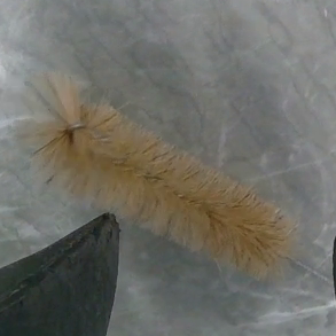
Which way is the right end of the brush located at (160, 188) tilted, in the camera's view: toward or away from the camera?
Away.
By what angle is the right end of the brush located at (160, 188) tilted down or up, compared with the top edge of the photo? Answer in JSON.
{"direction": "down", "degrees": 27}
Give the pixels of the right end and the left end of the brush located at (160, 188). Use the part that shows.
(290, 254) and (19, 117)
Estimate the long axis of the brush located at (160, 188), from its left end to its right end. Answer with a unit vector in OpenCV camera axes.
(0.85, 0.45, 0.28)
